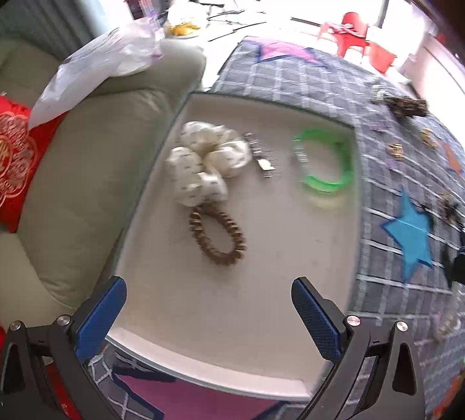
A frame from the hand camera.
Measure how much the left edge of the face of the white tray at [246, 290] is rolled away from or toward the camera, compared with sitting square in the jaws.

Away by 8°

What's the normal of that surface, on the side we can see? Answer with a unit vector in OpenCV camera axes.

(-0.01, -0.30, -0.95)

